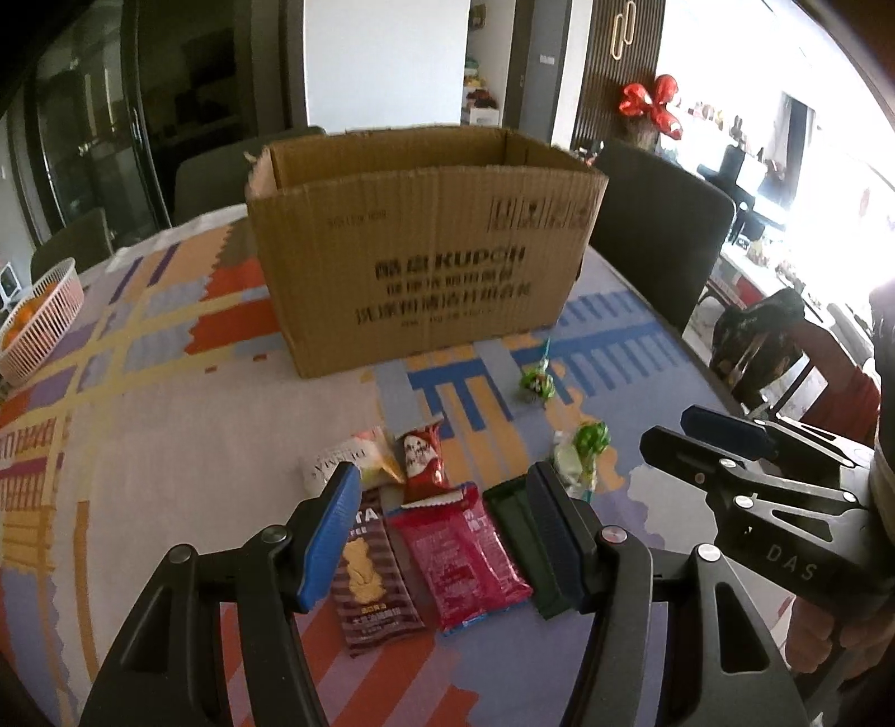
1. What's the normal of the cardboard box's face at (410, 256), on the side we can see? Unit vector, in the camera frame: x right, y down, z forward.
(0.32, 0.75, -0.58)
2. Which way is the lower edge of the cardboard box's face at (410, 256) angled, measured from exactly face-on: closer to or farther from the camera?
farther
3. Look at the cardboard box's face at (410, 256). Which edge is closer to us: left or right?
left
